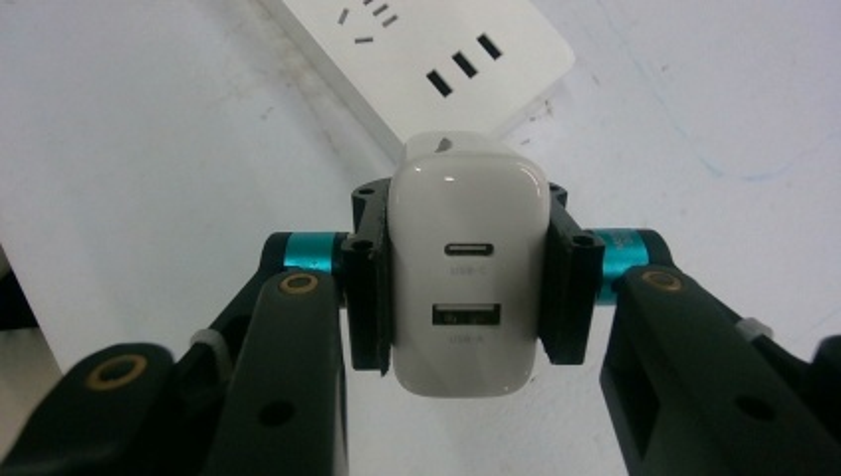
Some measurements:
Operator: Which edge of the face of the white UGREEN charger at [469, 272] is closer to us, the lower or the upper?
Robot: The upper edge
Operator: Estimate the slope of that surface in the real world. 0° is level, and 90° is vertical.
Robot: 25 deg
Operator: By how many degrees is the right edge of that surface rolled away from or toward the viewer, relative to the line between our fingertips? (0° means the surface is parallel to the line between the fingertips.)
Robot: 2 deg toward the viewer
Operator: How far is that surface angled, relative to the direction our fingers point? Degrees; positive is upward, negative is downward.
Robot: 3
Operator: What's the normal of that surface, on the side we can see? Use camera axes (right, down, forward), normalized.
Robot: (-0.02, 0.26, -0.96)
